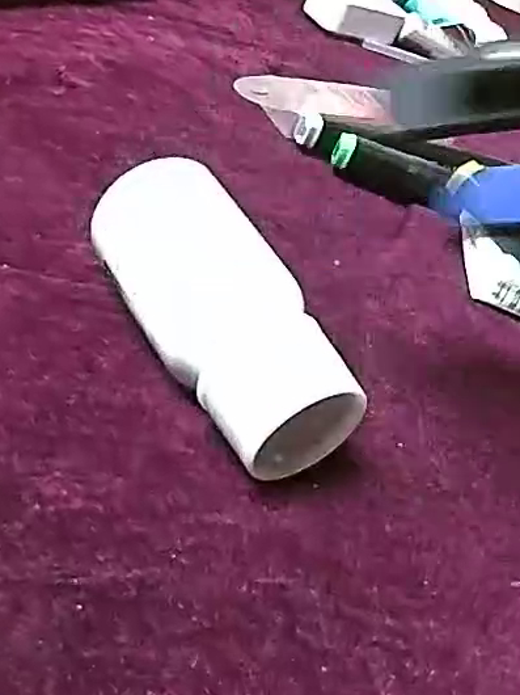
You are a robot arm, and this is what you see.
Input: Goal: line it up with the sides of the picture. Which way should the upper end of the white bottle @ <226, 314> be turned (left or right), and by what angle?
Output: Turn it right by 33°
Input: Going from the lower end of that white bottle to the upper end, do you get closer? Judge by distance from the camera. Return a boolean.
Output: False
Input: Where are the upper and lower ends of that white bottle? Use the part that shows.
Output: <131, 168> and <322, 460>
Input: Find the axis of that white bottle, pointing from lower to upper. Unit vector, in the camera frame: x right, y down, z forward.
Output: [-0.49, -0.74, 0.47]
